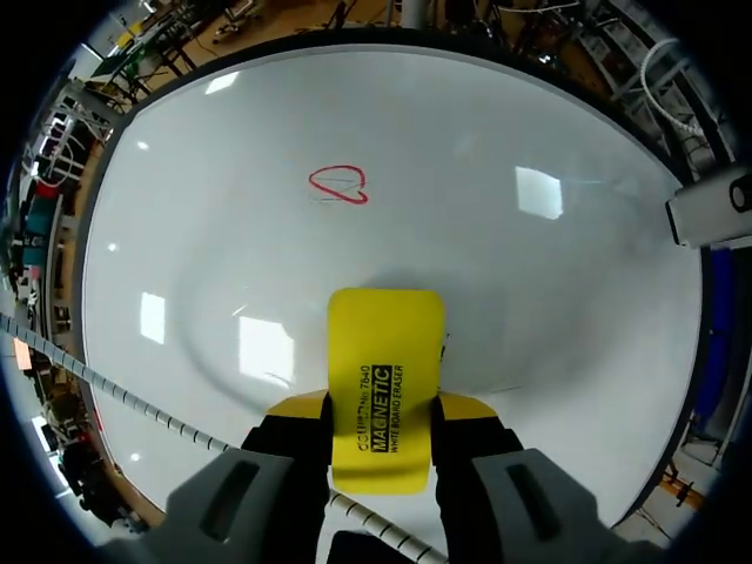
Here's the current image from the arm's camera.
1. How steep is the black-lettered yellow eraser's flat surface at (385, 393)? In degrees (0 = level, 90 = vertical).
4 deg.
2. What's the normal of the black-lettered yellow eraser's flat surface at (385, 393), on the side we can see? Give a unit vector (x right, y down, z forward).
(-0.02, -0.10, -1.00)
